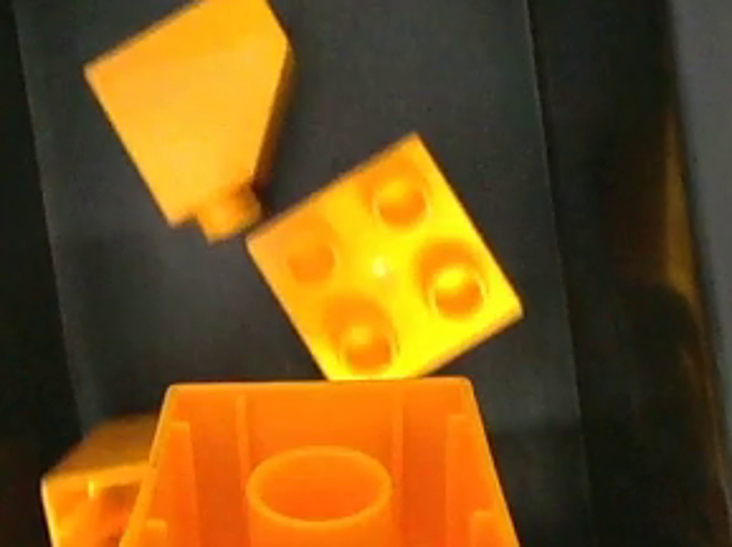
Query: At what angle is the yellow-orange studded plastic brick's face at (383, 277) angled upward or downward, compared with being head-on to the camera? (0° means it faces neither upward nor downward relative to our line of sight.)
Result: Down by 2°
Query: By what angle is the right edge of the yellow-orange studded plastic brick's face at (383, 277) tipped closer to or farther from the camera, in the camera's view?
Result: Closer by 1°
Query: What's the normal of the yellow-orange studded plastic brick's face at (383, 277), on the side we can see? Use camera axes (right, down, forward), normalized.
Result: x=-0.04, y=0.04, z=-1.00
